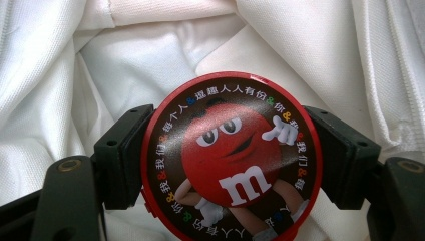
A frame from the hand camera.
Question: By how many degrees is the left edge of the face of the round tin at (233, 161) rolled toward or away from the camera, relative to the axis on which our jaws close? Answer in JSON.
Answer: {"direction": "away", "degrees": 1}

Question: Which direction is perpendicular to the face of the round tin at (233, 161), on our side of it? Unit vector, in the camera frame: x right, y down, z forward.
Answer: x=-0.02, y=-0.13, z=-0.99

